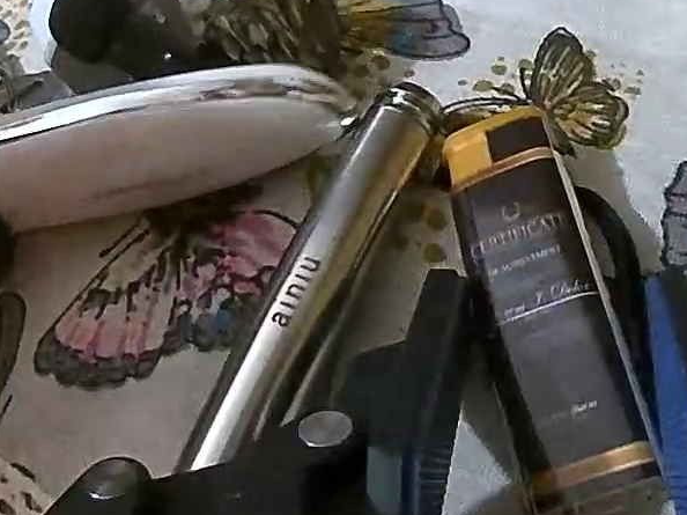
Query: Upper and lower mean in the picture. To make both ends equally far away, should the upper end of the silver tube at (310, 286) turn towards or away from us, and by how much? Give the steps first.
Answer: Ends: upper (420, 87); lower (209, 486)
Axis, lower to upper (right, down, forward): (0.44, -0.82, 0.38)
Result: turn it 21° towards us
